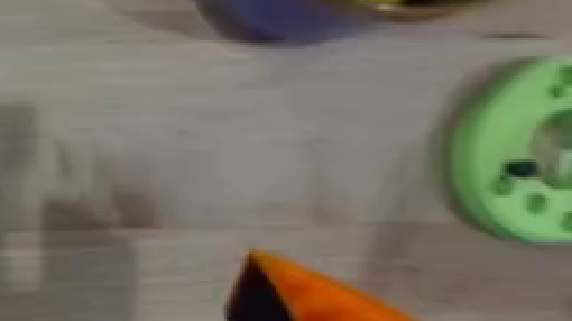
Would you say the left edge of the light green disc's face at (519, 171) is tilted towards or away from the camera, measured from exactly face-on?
towards
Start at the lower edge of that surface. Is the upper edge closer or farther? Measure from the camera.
farther
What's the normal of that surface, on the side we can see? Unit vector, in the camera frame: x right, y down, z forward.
[0.47, -0.19, -0.86]
